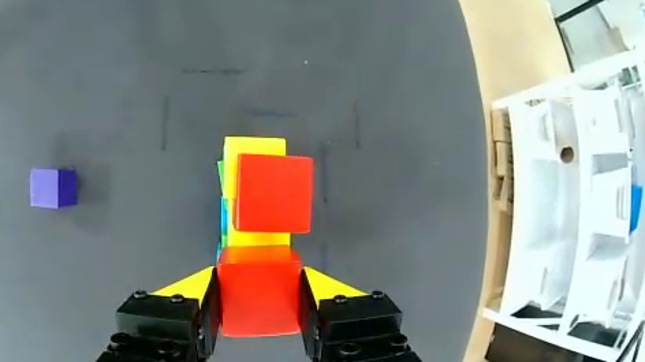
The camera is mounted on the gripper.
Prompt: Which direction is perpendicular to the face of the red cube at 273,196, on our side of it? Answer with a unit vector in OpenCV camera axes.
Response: [0.33, 0.00, -0.95]

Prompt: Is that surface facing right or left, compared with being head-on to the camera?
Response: right

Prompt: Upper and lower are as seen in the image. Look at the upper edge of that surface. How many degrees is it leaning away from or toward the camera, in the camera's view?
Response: toward the camera by 3 degrees

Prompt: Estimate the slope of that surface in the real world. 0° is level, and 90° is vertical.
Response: 2 degrees

